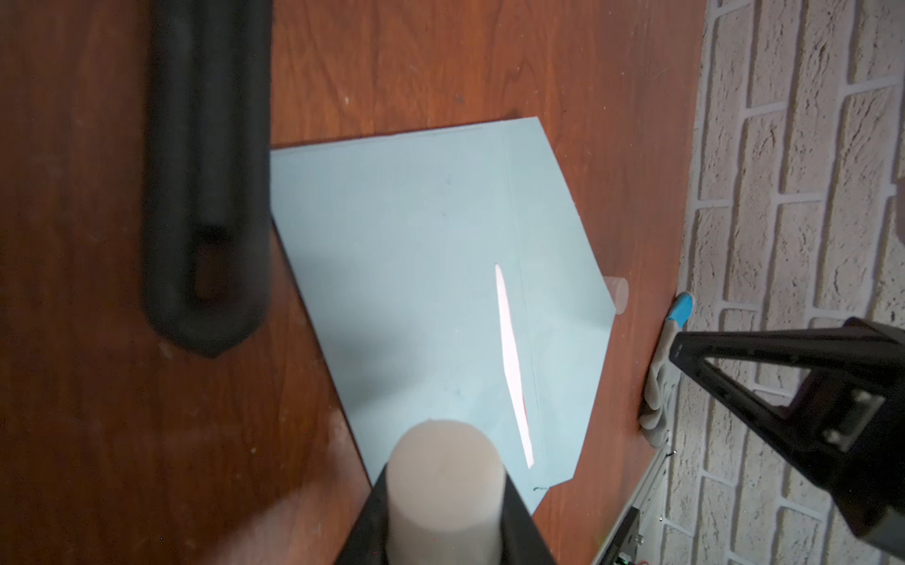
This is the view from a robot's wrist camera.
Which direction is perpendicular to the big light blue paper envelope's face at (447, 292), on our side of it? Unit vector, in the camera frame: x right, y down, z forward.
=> [0.71, 0.07, -0.70]
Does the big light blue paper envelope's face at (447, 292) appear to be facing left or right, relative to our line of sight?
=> right
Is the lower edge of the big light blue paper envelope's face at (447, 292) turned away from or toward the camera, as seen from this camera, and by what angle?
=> 7° away from the camera
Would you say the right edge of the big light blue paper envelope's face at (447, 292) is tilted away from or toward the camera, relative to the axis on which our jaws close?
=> away from the camera
